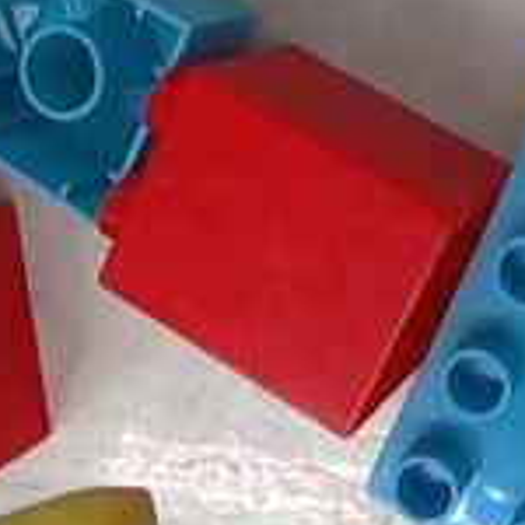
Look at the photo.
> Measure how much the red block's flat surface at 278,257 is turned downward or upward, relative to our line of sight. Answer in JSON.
{"direction": "down", "degrees": 15}
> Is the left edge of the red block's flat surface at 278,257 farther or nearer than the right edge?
farther
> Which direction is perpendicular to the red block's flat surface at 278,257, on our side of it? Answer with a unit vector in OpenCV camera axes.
x=-0.42, y=0.24, z=-0.88
